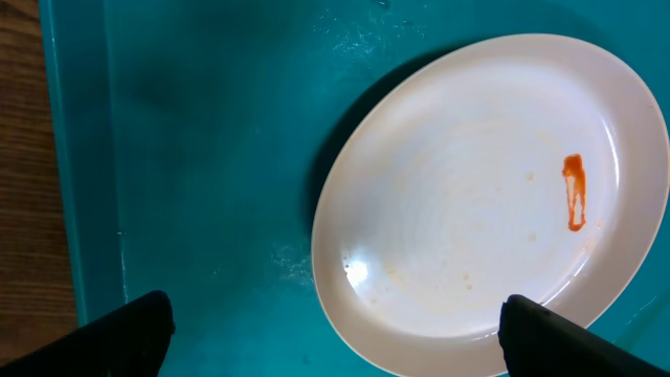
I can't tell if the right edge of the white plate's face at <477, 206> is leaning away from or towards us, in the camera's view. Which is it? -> away
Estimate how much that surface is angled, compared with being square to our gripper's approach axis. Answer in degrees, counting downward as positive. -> -6
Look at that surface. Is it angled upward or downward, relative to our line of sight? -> down
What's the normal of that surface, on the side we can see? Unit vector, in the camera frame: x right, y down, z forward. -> x=0.15, y=0.34, z=-0.93
